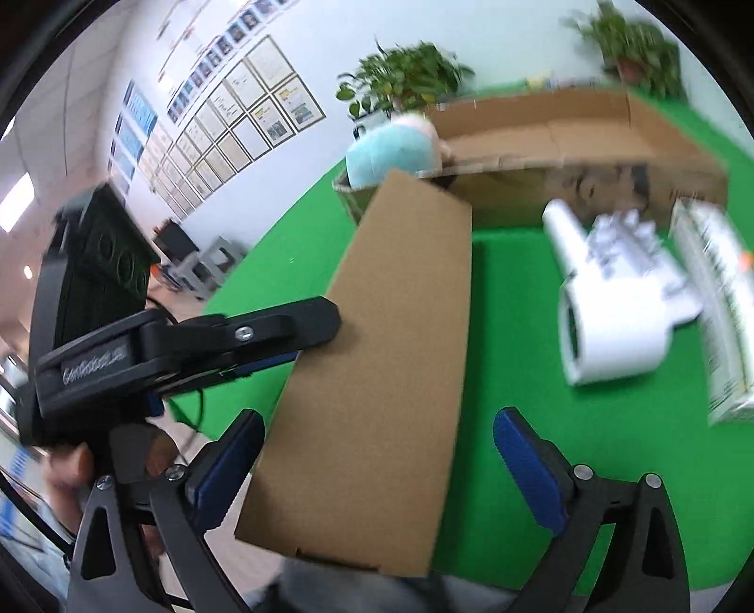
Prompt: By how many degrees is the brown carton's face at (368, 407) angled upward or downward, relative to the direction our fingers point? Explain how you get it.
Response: Normal (right, down, forward): x=0.32, y=-0.50, z=-0.81
Fingers: x=-0.01, y=-0.19, z=0.98
Result: up by 42 deg

